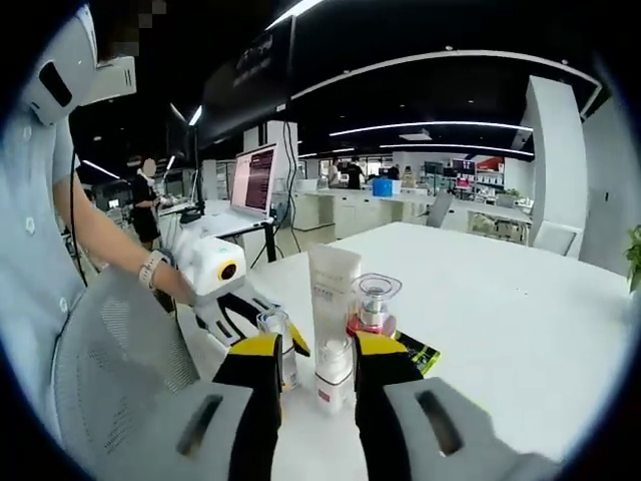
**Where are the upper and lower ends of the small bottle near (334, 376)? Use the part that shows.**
(337, 338) and (330, 413)

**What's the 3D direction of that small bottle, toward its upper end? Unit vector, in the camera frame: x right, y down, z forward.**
x=0.02, y=-0.98, z=-0.20

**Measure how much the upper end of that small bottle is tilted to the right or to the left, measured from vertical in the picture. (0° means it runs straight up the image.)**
5 degrees right

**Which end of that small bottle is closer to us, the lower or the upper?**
upper

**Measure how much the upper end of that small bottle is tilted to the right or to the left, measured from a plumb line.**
3 degrees right

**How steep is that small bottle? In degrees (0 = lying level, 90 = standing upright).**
84 degrees

